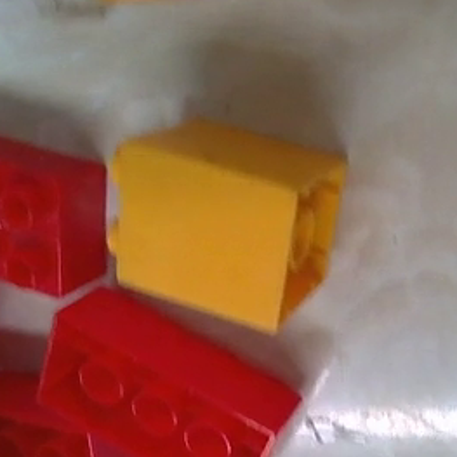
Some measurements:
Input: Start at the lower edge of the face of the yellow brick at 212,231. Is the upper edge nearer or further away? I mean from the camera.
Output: nearer
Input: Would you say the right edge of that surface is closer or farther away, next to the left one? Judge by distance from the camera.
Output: closer
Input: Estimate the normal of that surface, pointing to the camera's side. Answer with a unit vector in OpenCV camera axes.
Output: (-0.45, 0.26, -0.85)
